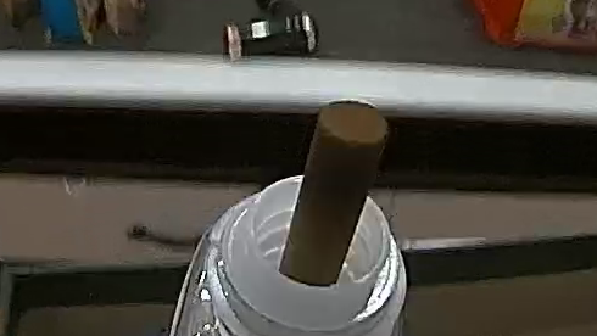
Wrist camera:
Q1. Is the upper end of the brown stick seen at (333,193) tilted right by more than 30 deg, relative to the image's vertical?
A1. no

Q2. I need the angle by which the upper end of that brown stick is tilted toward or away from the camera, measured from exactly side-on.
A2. toward the camera by 31 deg

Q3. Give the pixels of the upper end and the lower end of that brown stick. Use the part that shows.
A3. (361,102) and (304,284)

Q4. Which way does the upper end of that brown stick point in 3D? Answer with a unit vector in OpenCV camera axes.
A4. x=0.23, y=-0.84, z=-0.49

